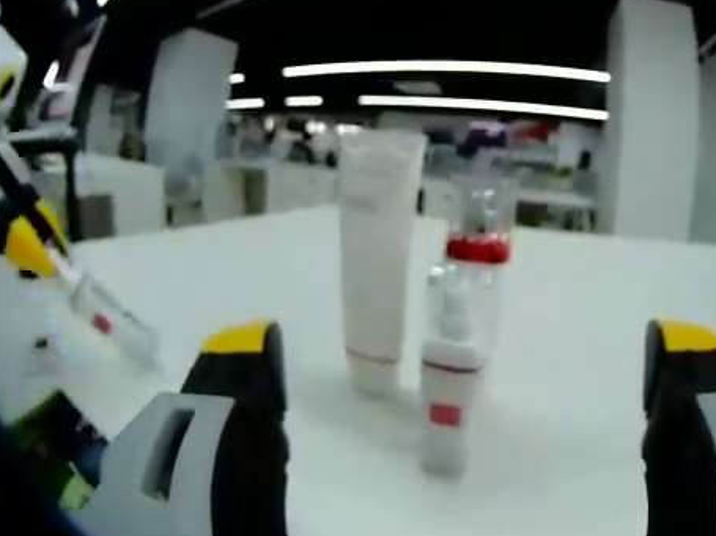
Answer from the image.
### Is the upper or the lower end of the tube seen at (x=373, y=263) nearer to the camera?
upper

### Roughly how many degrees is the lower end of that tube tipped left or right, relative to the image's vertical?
2 degrees left

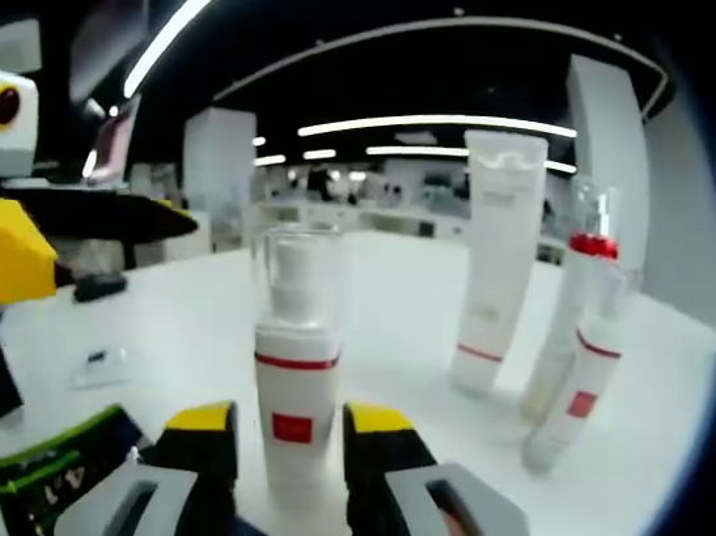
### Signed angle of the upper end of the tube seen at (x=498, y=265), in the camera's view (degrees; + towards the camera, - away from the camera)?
9

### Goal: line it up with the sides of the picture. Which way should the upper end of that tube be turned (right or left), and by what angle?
turn it 8 degrees left

